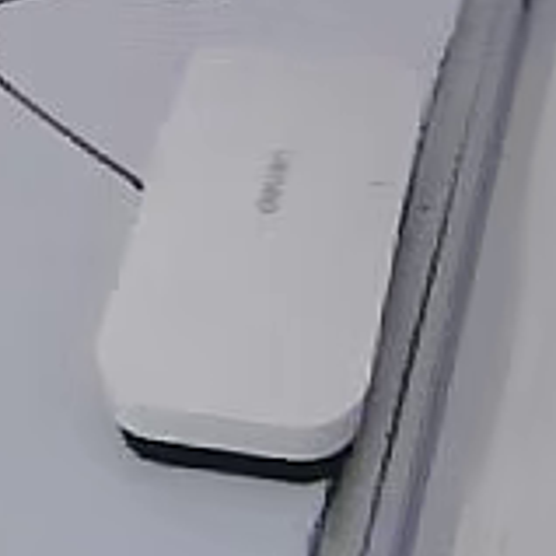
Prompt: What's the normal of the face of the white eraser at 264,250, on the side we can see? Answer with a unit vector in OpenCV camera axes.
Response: (-0.01, -0.74, -0.67)

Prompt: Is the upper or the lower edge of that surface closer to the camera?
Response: Lower.

